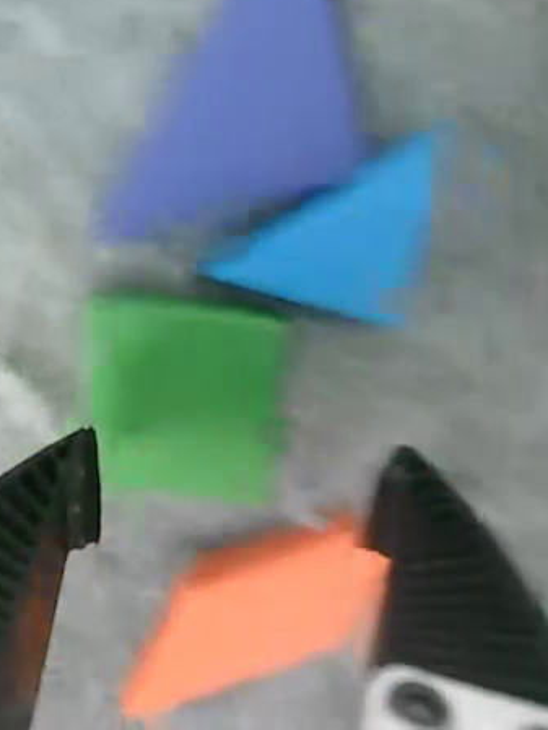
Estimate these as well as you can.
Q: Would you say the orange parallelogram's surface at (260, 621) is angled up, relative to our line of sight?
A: no
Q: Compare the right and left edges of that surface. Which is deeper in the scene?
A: the right edge
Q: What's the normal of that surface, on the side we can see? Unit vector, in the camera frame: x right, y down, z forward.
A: [0.21, 0.37, -0.90]
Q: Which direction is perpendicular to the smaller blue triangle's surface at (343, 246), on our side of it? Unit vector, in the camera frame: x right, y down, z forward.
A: [0.16, 0.29, -0.94]
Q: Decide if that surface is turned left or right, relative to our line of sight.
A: right
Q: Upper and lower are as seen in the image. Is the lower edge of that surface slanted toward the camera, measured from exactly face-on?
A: no
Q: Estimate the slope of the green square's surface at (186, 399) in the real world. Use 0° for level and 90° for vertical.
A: 2 degrees
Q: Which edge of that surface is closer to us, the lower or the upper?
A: the upper edge
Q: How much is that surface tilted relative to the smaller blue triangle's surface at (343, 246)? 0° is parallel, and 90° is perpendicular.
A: 1 degree
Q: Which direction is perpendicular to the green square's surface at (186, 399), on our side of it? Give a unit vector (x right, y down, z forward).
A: [0.15, 0.30, -0.94]
